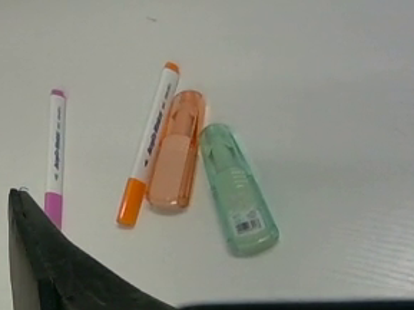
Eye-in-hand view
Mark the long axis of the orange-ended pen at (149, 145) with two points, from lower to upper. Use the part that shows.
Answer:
(124, 225) and (173, 63)
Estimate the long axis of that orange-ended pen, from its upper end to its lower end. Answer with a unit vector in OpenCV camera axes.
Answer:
[-0.22, 0.88, -0.42]
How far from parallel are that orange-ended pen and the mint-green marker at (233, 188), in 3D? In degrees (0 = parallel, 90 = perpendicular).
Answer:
29 degrees
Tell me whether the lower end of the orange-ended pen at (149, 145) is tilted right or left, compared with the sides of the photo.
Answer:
Left
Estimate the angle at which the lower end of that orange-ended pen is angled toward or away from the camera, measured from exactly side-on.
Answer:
Toward the camera by 25 degrees
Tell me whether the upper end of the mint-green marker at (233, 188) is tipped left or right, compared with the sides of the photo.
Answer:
Left
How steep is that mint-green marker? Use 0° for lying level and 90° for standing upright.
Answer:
1 degree
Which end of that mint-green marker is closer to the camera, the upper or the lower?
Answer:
The lower end
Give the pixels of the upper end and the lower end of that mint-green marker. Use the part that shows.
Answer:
(210, 125) and (258, 253)
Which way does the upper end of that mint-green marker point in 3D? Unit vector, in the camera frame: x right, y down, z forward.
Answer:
[-0.26, -0.81, 0.53]
